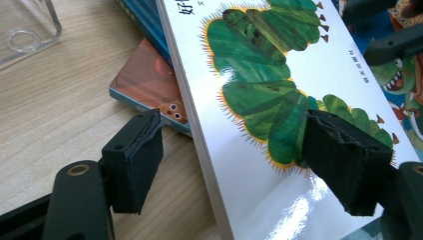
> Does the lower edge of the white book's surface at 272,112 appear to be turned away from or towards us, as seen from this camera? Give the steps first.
Normal (right, down, forward): (0.30, -0.32, -0.90)
Result: towards us
